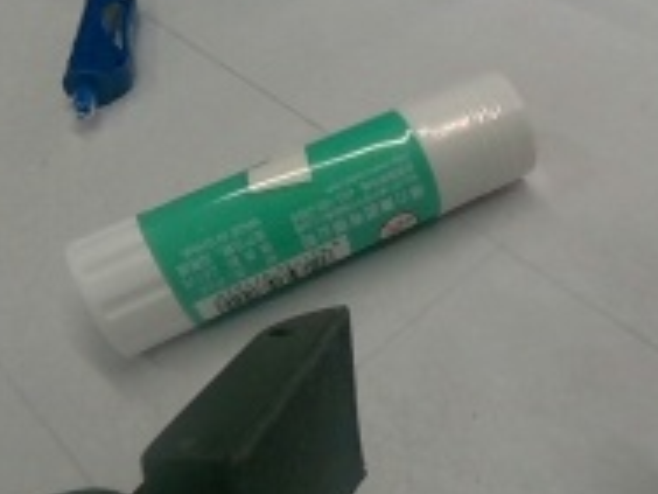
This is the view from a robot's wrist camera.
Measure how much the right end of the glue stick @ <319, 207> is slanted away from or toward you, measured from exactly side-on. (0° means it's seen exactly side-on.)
Away from me by 7°.
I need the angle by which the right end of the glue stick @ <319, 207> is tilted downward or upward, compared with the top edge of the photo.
Upward by 25°.
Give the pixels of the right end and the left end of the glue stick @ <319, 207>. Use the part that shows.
<524, 112> and <91, 314>
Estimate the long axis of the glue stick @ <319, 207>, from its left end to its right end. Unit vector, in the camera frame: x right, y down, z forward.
[0.89, -0.45, 0.10]
